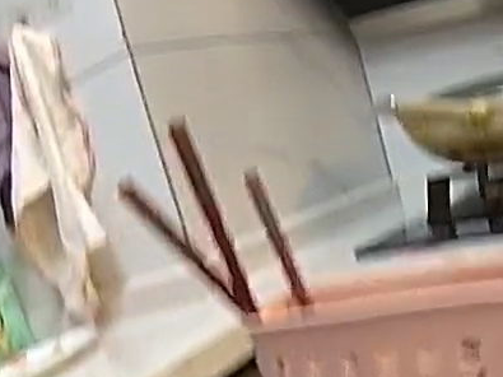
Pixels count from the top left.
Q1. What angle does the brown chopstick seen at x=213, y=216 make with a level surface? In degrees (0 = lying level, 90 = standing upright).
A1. 86 degrees

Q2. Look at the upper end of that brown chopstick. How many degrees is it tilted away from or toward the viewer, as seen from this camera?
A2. toward the viewer by 4 degrees

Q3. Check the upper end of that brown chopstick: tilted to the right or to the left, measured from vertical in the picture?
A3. to the left

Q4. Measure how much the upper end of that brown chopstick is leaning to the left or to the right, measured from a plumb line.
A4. to the left by 4 degrees

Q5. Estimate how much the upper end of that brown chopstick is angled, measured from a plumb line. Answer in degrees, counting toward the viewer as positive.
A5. 0

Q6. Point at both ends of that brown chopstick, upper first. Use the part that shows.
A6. x=175, y=119 and x=252, y=313

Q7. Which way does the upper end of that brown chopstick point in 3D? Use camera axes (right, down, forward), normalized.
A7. (-0.35, -0.93, -0.06)

